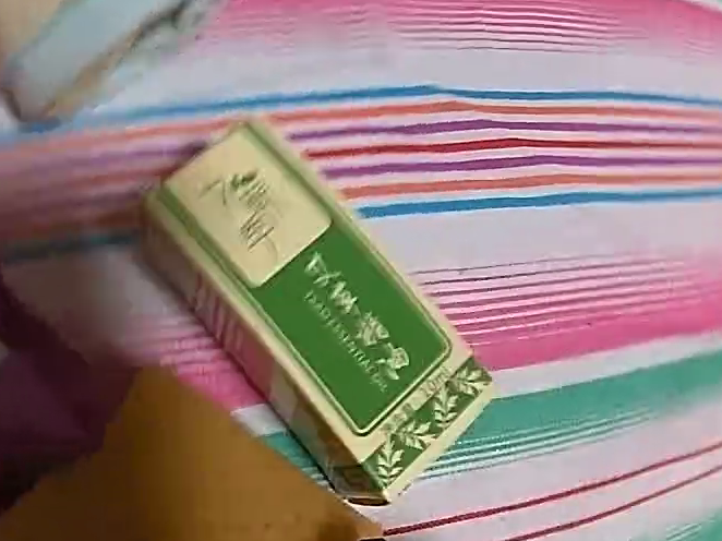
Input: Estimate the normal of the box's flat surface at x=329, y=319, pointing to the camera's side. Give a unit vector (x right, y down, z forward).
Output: x=0.30, y=-0.30, z=-0.90
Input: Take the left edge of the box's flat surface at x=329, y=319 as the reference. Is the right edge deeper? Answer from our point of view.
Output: Yep.
